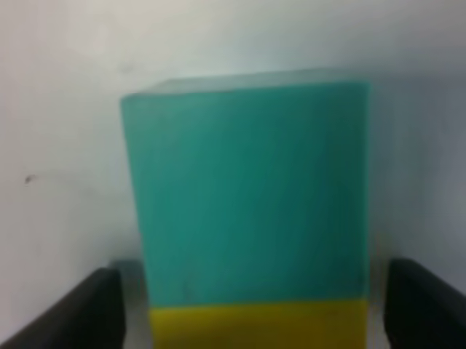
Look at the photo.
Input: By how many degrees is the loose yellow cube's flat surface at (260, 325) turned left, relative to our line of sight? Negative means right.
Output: -3
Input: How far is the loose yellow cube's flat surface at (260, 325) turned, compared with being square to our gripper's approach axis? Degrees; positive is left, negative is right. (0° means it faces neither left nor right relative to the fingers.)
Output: 2
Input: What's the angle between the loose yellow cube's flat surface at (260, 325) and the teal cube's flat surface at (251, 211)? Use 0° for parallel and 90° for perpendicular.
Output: 1 degree.
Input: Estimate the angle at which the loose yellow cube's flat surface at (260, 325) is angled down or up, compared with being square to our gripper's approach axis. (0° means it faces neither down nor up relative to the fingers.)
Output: 8 degrees up.
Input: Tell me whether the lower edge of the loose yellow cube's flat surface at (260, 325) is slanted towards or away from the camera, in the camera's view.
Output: Away.
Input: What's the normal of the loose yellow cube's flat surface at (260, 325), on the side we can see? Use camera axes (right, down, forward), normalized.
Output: (-0.01, 0.26, -0.97)
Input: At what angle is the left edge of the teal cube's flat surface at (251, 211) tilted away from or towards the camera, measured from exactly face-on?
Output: 2 degrees towards.
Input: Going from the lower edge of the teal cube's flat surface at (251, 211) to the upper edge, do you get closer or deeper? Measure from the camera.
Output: Closer.
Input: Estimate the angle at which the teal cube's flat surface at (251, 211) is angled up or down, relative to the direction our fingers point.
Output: 7 degrees up.
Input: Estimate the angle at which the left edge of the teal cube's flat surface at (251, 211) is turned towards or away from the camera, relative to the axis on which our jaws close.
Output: 2 degrees away.
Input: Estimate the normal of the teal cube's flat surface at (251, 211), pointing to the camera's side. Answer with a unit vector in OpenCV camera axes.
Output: (-0.01, 0.28, -0.96)
